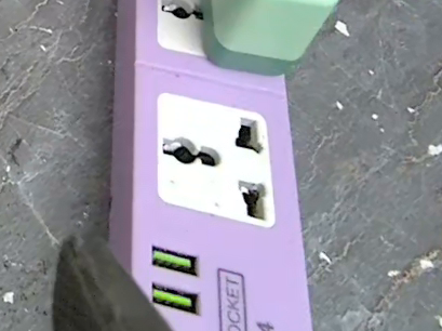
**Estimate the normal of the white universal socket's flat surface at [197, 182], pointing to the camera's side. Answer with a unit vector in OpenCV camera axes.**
(0.33, -0.38, -0.87)

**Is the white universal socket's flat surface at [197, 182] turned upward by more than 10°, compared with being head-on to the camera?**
yes

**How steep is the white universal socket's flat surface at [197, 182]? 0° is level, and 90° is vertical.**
1°

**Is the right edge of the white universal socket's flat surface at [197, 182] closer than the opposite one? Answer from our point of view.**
no

